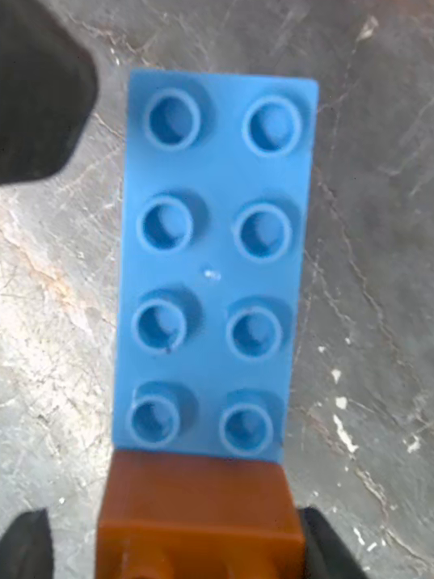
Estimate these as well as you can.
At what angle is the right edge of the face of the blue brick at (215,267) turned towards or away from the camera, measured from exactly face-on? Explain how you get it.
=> Normal (right, down, forward): x=0.05, y=0.27, z=-0.96
Result: away from the camera by 3°
